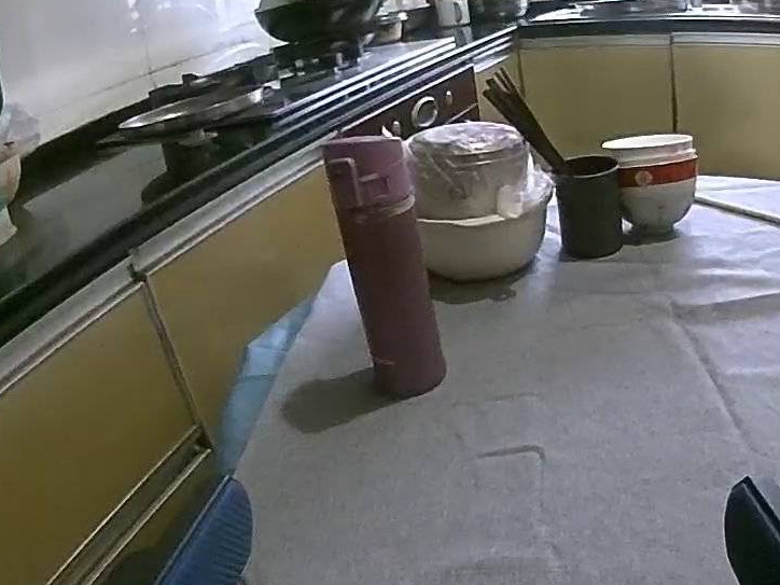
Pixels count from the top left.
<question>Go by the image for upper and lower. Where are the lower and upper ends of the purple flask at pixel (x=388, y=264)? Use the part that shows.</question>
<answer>(x=419, y=395) and (x=359, y=132)</answer>
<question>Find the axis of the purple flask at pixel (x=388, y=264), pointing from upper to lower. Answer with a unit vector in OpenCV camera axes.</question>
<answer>x=0.21, y=0.86, z=0.46</answer>
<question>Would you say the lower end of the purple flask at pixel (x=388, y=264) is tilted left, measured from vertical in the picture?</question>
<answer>No</answer>
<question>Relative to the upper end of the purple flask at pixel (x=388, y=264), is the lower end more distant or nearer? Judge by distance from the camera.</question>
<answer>More distant</answer>
